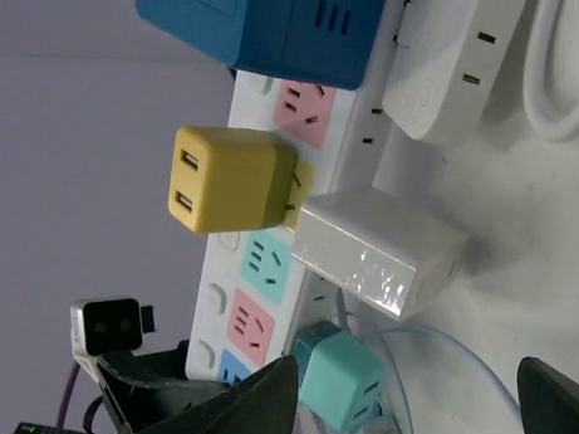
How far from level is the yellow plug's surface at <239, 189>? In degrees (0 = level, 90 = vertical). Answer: 70 degrees
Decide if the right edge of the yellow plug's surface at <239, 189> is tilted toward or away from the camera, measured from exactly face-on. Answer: away from the camera
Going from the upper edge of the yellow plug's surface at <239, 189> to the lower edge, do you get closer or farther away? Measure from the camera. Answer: farther away
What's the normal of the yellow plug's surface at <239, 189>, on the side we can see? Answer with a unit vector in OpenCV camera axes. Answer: (0.55, 0.41, -0.73)
